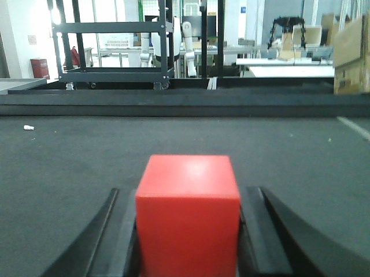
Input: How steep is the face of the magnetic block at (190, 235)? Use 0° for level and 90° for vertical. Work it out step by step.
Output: Normal (right, down, forward): x=0.04, y=0.37, z=-0.93
Up: x=-0.02, y=-0.93, z=-0.36
Result: 89 deg
